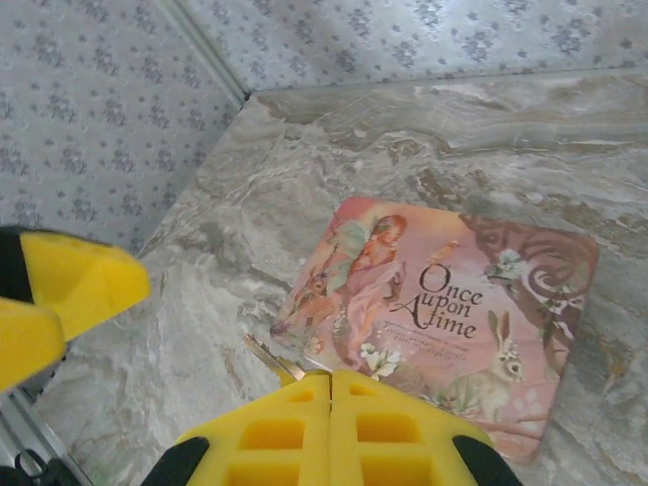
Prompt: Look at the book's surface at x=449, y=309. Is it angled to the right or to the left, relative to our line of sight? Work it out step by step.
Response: Normal (right, down, forward): x=-0.46, y=-0.50, z=-0.73
Result: Left.

